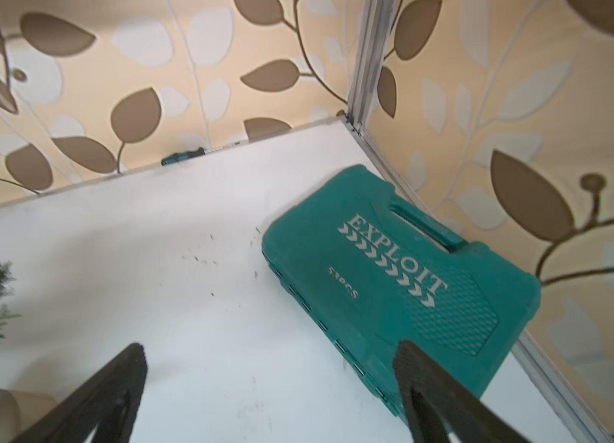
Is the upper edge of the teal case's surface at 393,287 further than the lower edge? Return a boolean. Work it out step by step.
Normal (right, down, forward): x=0.02, y=-0.56, z=-0.83
Result: True
